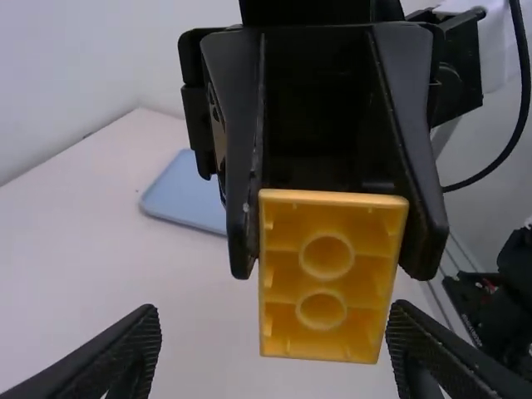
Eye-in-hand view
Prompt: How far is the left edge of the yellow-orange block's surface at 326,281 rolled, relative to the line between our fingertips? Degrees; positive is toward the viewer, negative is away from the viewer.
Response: -3

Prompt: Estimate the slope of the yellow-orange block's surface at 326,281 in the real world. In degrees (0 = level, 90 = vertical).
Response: 84 deg

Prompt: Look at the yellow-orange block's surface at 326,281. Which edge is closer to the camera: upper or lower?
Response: upper

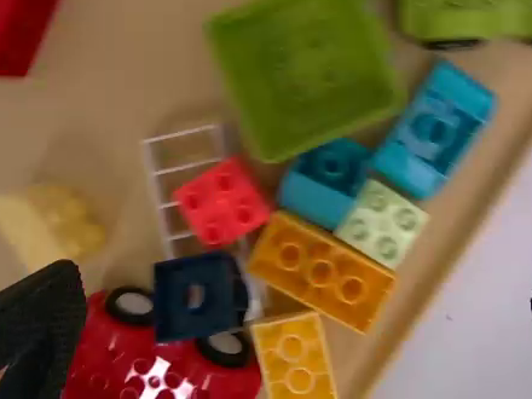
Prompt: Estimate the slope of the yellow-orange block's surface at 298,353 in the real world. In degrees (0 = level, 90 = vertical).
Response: 3 deg

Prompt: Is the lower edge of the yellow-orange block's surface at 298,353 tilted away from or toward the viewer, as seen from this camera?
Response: away

